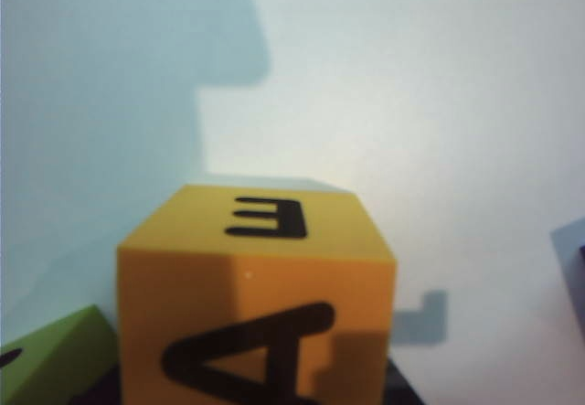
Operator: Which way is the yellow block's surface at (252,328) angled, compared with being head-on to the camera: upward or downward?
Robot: Down.
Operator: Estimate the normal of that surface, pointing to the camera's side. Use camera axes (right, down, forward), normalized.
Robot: [0.00, 0.28, -0.96]
